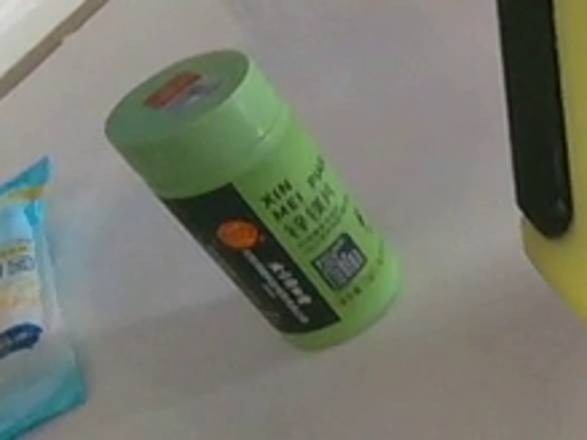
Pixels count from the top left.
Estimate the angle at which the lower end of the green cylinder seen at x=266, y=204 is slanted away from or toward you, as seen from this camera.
29 degrees away
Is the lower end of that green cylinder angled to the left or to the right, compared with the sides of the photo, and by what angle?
38 degrees right
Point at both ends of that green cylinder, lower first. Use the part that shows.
x=363, y=329 and x=162, y=70
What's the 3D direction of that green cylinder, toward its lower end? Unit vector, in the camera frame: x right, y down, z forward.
[0.50, 0.71, 0.49]
